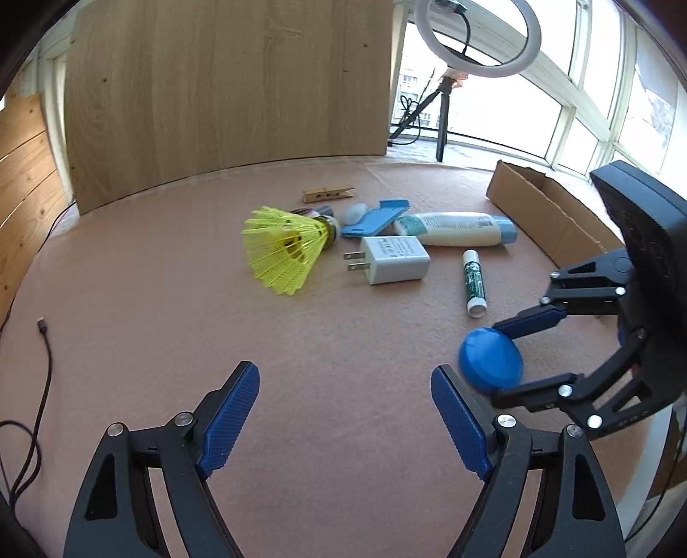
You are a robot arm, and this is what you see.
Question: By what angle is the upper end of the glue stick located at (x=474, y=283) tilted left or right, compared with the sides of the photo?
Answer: 7 degrees left

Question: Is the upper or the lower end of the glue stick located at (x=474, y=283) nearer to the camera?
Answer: lower

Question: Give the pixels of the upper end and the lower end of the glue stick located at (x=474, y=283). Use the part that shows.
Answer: (x=469, y=249) and (x=477, y=317)

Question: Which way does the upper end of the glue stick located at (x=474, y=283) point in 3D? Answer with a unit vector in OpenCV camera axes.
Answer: [0.25, -0.68, 0.69]

